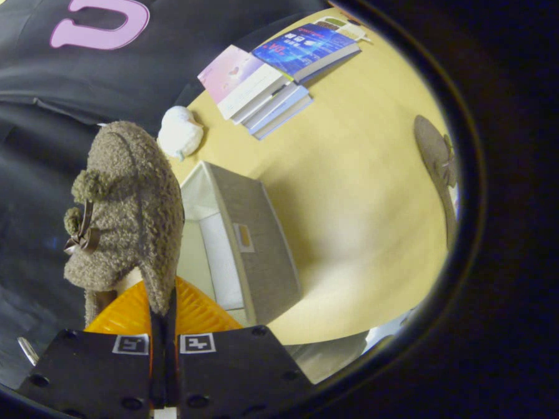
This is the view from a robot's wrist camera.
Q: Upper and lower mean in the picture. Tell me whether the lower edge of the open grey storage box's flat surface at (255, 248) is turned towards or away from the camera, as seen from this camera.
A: Towards
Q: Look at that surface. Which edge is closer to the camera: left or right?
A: Left
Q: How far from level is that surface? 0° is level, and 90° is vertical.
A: 88°
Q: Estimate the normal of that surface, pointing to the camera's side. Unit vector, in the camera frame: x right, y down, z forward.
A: x=0.84, y=-0.47, z=-0.29
